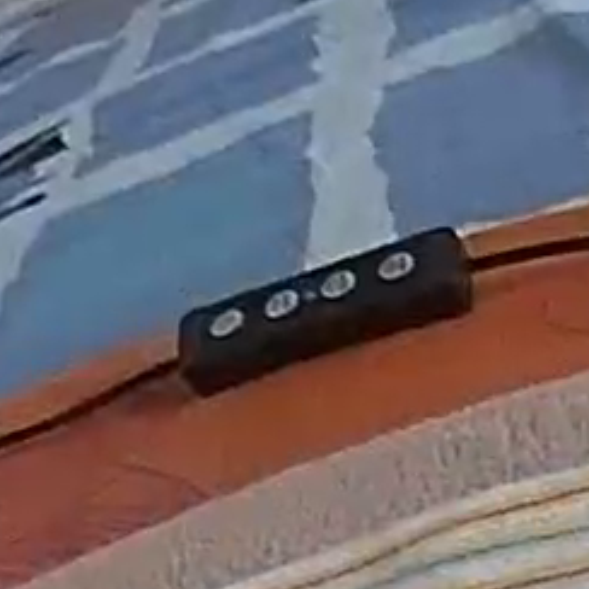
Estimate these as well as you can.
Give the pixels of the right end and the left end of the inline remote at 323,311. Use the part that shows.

472,264 and 175,363

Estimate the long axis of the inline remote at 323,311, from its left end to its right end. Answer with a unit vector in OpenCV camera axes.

x=0.91, y=-0.32, z=-0.27

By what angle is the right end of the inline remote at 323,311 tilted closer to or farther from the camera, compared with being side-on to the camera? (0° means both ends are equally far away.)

closer to the camera by 15°

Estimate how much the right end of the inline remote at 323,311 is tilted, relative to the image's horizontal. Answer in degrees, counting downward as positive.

-18

